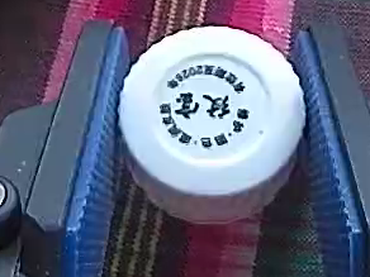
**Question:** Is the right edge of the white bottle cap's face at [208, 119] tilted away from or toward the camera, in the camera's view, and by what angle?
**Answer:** toward the camera by 1 degree

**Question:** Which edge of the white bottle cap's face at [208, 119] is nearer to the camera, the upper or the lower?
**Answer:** the lower edge

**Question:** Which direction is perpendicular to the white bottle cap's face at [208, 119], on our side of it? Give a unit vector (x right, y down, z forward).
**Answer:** (-0.04, -0.23, -0.97)

